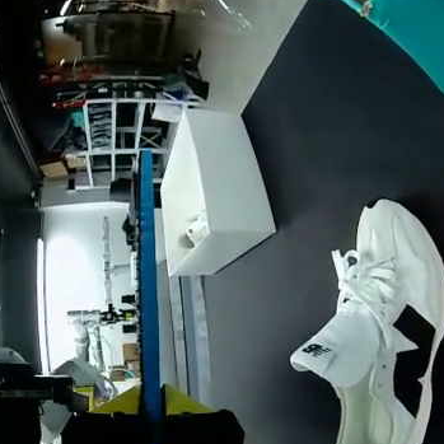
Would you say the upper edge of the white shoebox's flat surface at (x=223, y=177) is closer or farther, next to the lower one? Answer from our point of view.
Farther
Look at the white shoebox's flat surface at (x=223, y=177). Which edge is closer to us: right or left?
Left
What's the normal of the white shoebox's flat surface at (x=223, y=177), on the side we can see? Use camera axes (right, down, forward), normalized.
(0.41, -0.41, -0.82)
